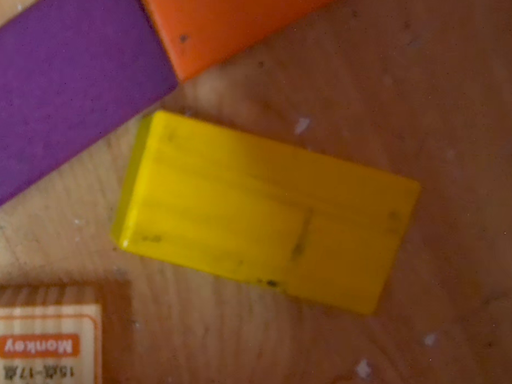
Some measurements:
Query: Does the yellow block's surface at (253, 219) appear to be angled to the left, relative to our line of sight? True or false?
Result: False
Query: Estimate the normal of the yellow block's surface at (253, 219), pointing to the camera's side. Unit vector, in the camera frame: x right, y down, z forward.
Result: (0.49, 0.06, -0.87)
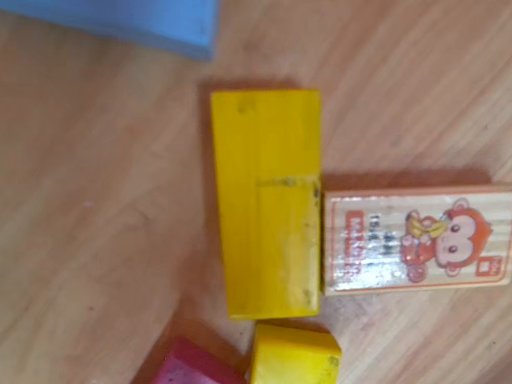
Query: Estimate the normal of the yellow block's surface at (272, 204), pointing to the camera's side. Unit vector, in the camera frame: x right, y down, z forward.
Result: (0.08, 0.03, -1.00)
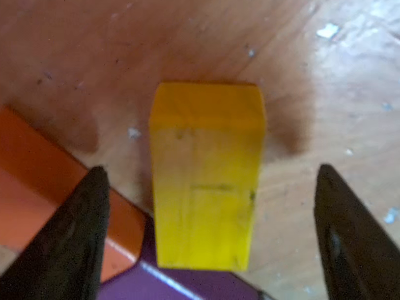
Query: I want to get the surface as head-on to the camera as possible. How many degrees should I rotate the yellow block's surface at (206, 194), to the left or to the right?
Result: Turn it 4° to the right
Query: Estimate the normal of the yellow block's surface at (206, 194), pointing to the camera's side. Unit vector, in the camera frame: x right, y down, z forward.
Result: (-0.05, 0.75, -0.66)
